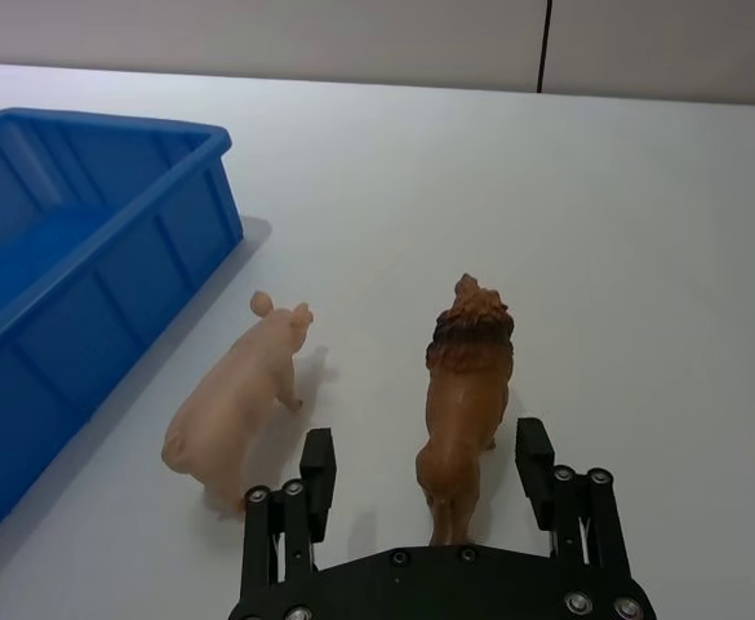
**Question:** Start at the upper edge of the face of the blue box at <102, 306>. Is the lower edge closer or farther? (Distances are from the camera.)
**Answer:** farther

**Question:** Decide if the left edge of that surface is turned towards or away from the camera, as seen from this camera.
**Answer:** towards the camera

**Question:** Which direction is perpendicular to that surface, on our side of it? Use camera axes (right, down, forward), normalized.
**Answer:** (0.95, 0.24, -0.22)

